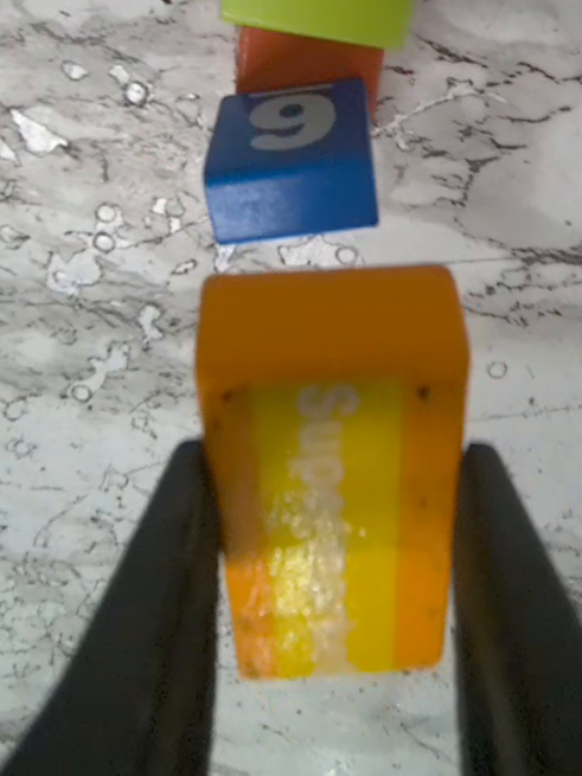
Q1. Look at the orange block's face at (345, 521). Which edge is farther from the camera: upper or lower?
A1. Lower.

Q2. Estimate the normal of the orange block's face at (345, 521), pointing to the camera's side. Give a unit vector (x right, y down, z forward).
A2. (-0.01, 0.75, -0.66)

